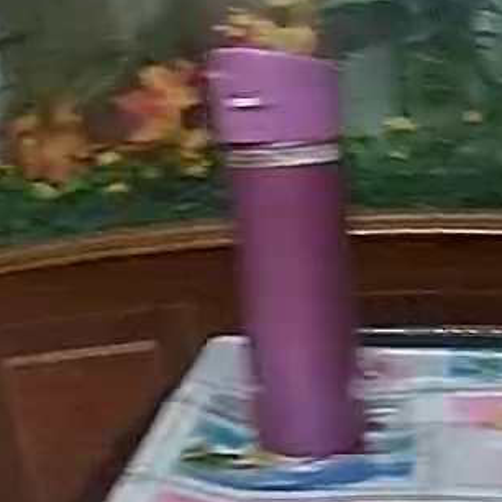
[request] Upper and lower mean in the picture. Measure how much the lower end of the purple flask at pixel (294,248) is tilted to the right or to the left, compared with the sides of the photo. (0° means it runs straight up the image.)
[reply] right by 5 deg
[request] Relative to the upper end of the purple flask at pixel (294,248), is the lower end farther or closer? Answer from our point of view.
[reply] farther
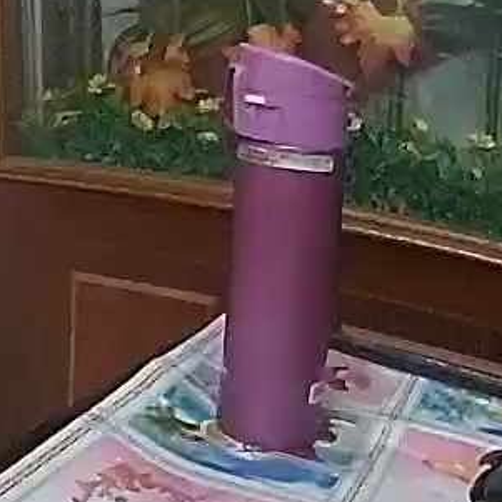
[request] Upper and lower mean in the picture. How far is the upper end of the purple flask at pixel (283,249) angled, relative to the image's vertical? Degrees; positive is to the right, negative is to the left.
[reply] 3
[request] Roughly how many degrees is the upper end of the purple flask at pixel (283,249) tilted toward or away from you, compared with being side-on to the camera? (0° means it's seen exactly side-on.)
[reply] toward by 14 deg
